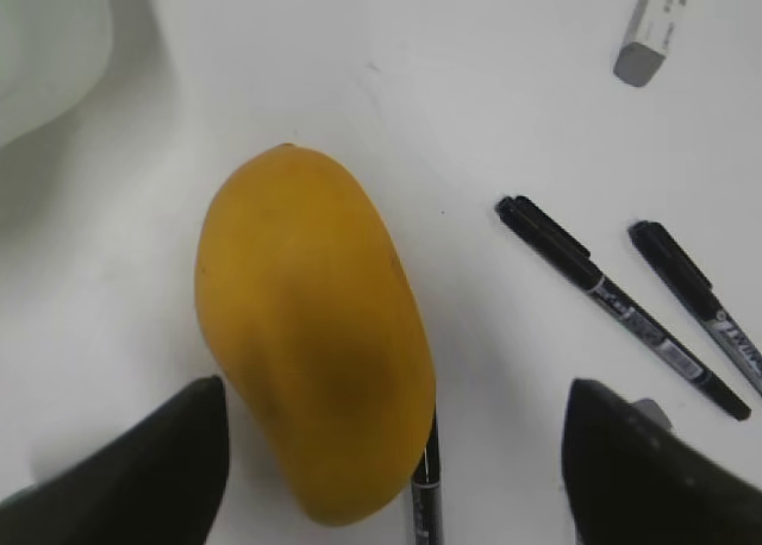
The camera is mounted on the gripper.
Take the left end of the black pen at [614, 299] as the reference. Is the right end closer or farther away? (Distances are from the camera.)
farther away
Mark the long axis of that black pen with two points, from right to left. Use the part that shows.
[745, 419] and [503, 198]
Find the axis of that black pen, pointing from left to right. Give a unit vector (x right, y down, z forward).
[0.75, 0.63, 0.20]
